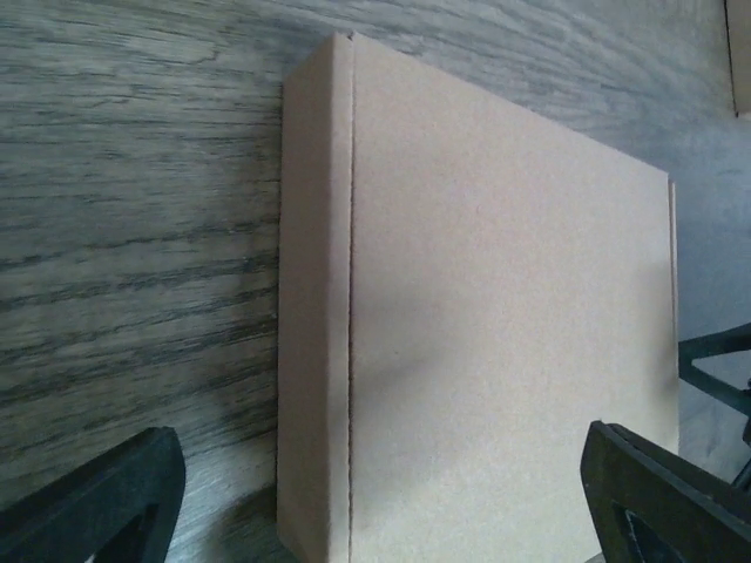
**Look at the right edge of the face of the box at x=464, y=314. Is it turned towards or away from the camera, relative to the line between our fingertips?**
Away.

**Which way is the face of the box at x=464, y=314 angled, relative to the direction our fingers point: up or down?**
Up.

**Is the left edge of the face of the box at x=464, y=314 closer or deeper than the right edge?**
Closer.

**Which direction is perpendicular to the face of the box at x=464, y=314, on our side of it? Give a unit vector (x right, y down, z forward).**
[0.59, -0.04, -0.81]

